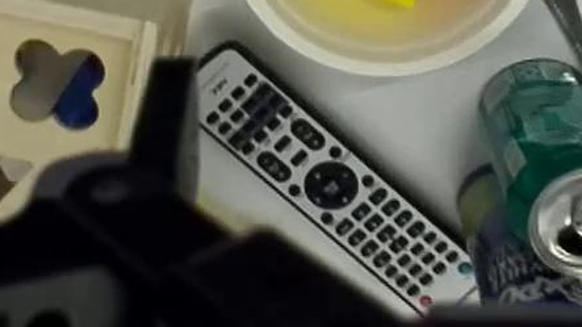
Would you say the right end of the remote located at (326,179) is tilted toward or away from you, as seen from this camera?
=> away from me
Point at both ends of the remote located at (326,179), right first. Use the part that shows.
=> (463,302) and (198,64)
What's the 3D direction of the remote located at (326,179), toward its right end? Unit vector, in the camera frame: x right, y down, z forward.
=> (0.72, 0.63, 0.29)
